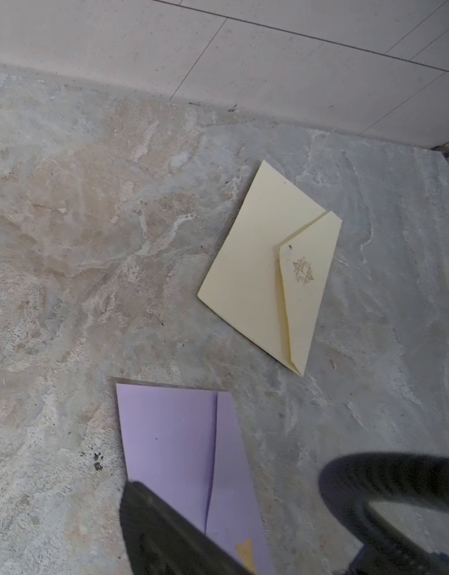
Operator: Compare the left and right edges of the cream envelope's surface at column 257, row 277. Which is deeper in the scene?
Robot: the right edge
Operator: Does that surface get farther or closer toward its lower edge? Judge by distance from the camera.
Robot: closer
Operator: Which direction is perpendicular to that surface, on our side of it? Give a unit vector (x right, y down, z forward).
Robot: [0.67, -0.40, -0.62]
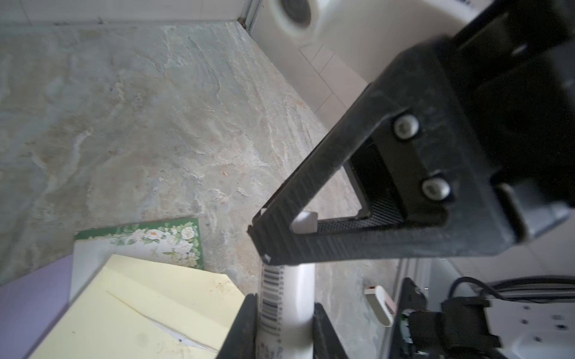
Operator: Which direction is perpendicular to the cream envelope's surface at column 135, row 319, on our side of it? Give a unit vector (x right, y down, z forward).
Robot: [0.53, -0.41, -0.75]
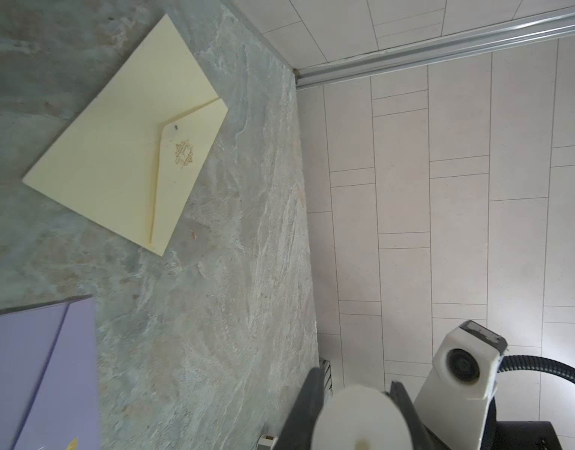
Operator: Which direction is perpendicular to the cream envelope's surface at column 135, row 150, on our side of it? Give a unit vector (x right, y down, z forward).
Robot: [0.87, -0.05, -0.49]
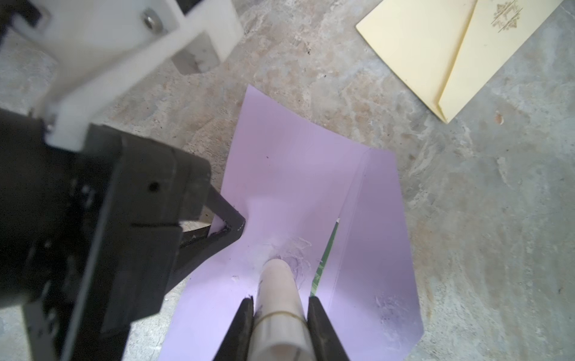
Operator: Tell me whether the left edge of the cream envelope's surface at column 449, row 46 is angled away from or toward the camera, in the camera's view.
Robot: toward the camera
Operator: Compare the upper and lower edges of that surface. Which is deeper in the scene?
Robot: the upper edge
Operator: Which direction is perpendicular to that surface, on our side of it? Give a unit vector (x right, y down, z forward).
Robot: [0.07, -0.16, -0.98]
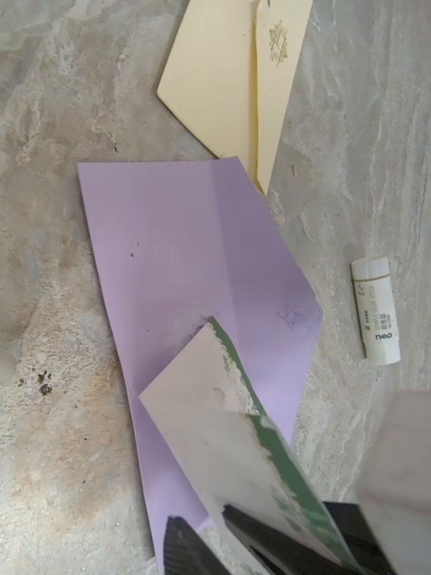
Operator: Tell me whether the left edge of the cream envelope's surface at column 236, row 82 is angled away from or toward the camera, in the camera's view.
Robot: toward the camera
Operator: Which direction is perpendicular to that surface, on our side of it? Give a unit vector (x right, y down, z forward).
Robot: [0.75, -0.08, -0.66]
